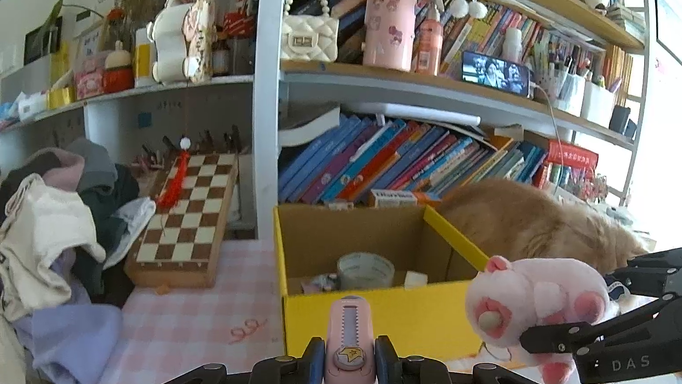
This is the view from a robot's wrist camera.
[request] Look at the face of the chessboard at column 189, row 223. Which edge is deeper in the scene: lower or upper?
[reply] upper
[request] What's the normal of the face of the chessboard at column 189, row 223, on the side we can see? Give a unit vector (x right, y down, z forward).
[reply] [0.10, -0.73, -0.68]
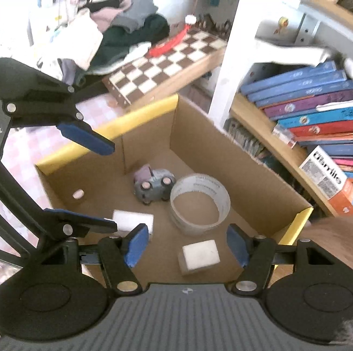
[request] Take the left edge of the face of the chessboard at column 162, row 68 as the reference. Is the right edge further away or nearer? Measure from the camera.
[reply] nearer
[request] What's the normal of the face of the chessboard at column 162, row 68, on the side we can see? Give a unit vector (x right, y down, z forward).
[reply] [-0.25, -0.33, -0.91]
